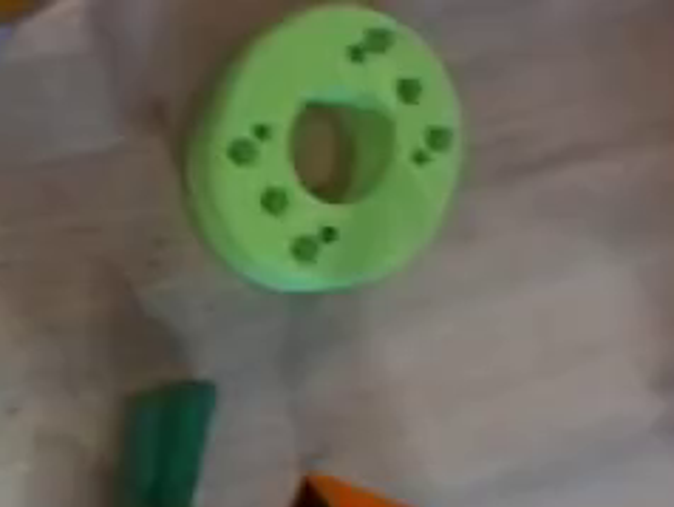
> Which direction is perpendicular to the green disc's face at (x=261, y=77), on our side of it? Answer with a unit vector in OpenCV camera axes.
(0.59, -0.24, -0.77)
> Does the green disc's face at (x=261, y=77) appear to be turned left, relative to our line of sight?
Nope.
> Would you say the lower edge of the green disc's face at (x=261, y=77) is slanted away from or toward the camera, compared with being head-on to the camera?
Toward the camera.
